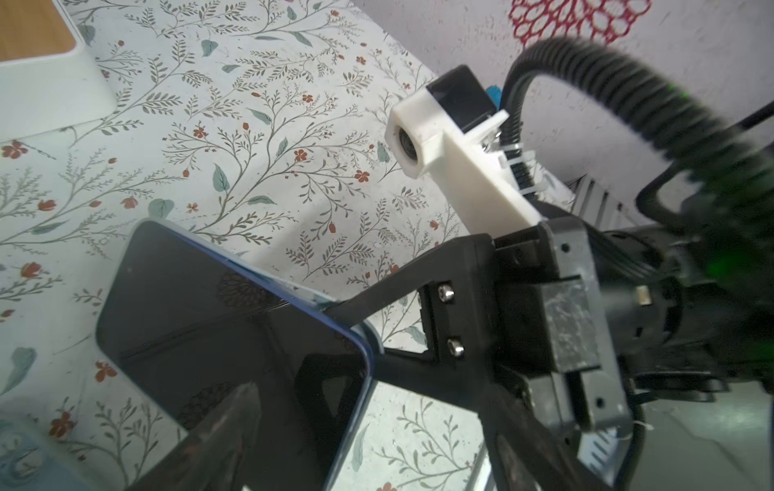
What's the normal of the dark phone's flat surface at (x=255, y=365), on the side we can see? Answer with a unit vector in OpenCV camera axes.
(-0.13, -0.10, -0.99)
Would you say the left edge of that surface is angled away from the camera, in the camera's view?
yes
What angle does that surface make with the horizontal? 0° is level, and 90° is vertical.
33°
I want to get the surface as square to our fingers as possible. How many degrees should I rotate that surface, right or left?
turn it 14° right
